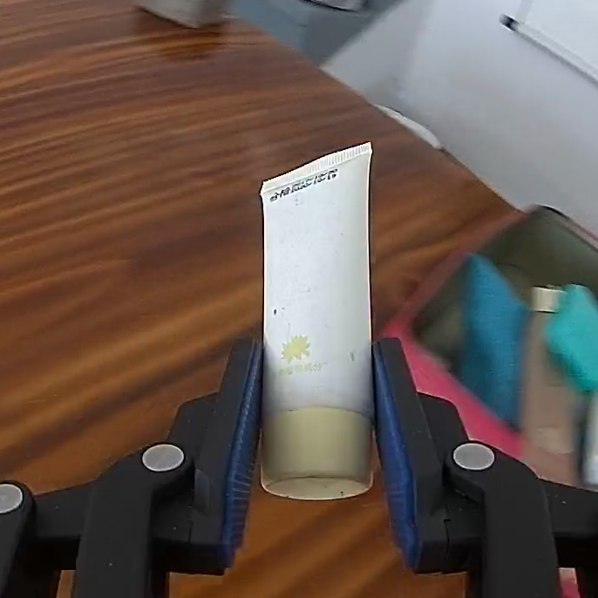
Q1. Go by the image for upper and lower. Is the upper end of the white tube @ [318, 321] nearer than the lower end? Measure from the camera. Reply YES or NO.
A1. NO

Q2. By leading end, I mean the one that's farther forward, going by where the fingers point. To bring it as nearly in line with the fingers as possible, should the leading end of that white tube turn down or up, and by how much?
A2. Turn it 43 degrees down

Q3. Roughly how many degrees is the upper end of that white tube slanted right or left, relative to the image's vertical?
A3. 1 degree right

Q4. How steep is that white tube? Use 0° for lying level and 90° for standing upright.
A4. 18 degrees

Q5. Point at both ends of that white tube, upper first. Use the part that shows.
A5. [322, 141] and [314, 501]

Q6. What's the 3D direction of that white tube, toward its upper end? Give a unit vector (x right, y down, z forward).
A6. (0.04, -0.92, 0.40)

